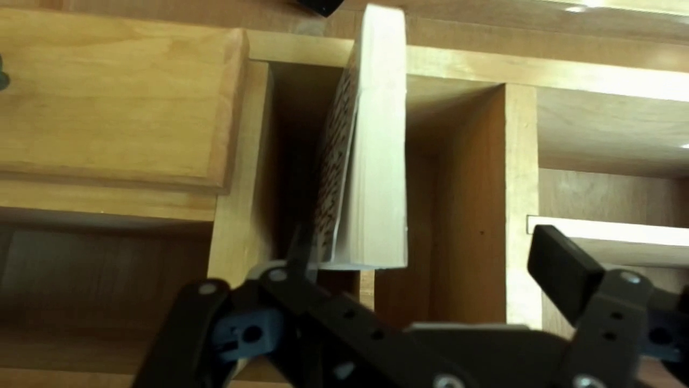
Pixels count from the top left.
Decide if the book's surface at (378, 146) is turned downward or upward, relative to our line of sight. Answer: Upward.
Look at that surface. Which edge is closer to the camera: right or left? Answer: The left edge.
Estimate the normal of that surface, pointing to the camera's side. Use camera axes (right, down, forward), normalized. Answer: x=0.21, y=-0.23, z=-0.95
